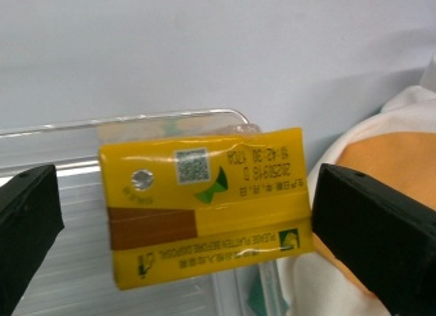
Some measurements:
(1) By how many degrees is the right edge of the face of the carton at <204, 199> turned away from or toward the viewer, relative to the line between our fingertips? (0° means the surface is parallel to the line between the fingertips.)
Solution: away from the viewer by 8°
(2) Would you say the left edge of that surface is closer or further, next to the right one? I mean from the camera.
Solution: closer
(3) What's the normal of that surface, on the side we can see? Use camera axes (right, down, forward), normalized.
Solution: [0.35, 0.00, -0.94]
